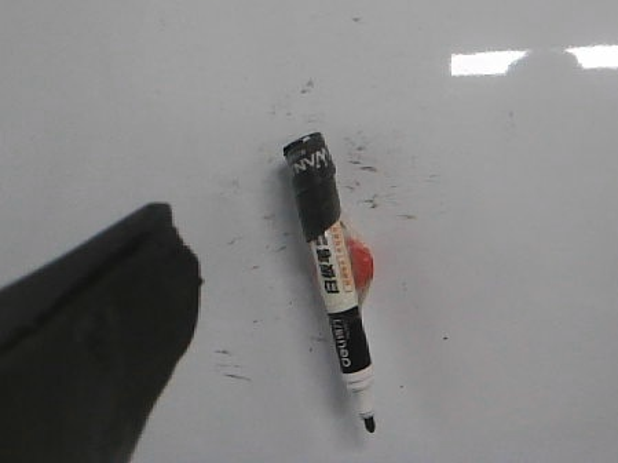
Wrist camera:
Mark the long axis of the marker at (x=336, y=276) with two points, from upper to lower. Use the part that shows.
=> (x=305, y=135) and (x=369, y=432)
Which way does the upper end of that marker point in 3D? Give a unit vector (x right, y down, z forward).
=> x=-0.22, y=-0.94, z=-0.25
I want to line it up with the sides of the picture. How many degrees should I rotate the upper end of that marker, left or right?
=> turn it right by 12 degrees
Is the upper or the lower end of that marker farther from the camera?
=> lower
